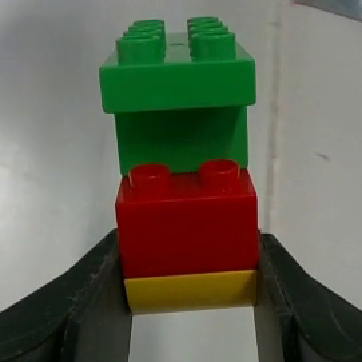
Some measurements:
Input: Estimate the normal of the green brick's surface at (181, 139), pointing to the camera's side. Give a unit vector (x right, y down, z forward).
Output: [-0.01, 0.48, -0.88]
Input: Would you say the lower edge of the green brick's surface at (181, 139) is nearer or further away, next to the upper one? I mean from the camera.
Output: Further away
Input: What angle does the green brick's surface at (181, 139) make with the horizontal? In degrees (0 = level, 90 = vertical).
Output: 43°
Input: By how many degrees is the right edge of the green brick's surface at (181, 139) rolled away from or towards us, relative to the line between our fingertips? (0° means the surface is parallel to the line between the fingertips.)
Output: 3° away from us
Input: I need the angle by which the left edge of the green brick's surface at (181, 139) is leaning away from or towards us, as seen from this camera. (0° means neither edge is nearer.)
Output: 1° away from us
